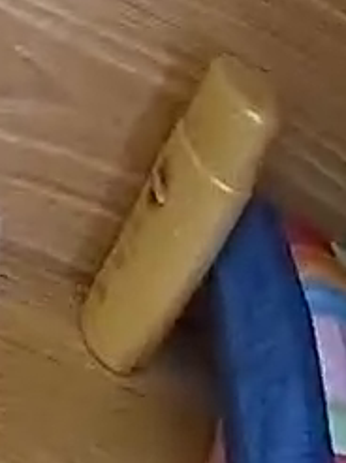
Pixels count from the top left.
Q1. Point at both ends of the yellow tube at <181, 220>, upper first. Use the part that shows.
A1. <253, 69> and <101, 366>

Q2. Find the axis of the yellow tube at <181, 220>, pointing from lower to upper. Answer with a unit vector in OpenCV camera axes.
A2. [0.45, -0.79, -0.41]

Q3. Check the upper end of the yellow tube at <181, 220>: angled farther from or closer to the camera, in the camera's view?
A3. Closer

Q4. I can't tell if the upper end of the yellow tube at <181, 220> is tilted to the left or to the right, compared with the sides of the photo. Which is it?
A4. Right

